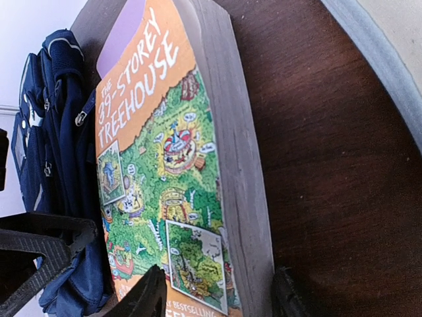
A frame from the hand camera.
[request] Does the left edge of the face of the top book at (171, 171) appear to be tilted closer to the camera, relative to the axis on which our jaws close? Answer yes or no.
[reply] no
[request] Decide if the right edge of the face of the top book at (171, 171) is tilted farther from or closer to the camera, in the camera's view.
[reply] closer
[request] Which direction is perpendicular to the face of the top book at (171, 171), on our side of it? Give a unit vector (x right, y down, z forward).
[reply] (-0.68, 0.02, -0.74)
